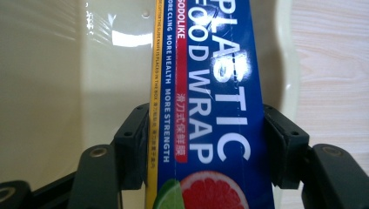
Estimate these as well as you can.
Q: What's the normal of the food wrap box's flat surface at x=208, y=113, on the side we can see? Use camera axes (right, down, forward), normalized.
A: [0.08, -0.24, -0.97]
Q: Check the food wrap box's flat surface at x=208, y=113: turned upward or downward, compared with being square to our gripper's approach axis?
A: upward
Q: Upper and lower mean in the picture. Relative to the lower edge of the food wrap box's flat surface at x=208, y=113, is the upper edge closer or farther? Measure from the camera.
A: farther
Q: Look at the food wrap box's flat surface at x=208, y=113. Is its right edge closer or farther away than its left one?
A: farther away
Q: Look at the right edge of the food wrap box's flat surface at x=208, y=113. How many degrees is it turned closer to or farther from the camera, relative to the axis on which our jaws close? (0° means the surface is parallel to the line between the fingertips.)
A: farther from the camera by 5 deg
